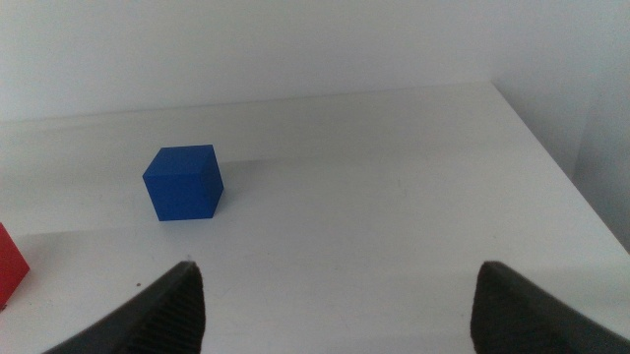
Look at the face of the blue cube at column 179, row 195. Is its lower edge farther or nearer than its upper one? Farther
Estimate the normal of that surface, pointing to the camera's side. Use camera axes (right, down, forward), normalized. x=-0.01, y=0.59, z=-0.81
